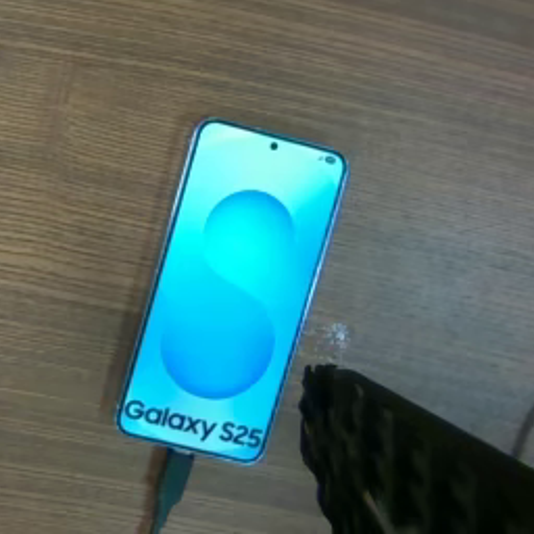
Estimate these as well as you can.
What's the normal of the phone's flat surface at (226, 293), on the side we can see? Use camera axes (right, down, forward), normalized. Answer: (0.37, 0.19, -0.91)
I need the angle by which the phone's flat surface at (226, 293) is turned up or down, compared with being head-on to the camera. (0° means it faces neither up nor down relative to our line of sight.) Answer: down by 14°
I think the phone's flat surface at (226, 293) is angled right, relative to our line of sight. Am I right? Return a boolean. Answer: true
